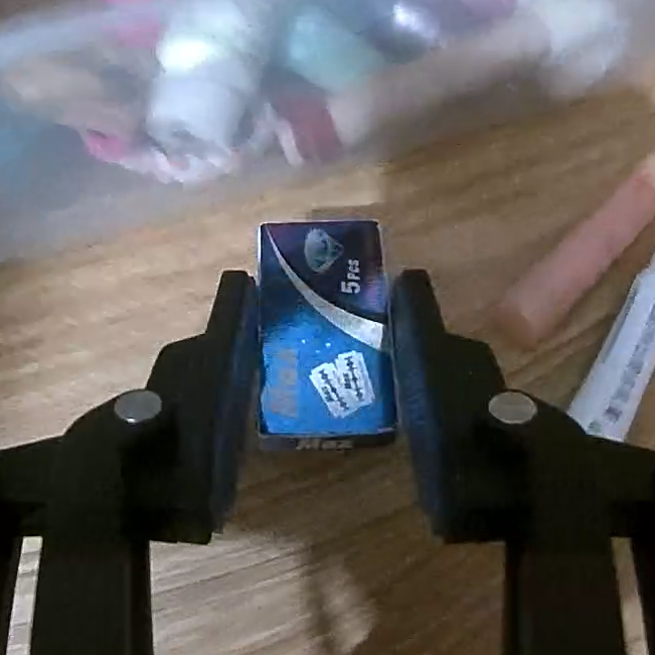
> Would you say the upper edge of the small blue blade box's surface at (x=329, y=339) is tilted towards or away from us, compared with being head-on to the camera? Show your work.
Normal (right, down, forward): [0.04, -0.32, -0.95]
Result: away from us
